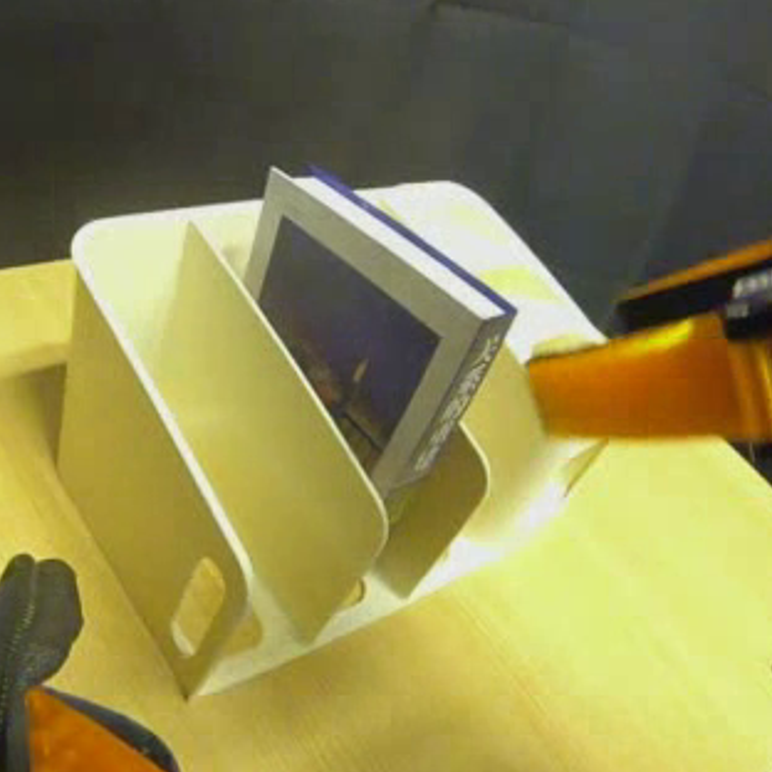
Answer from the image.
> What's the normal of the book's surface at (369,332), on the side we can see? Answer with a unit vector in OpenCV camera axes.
x=-0.69, y=0.23, z=-0.68
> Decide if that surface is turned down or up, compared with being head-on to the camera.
Down.
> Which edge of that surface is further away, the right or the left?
The left edge.
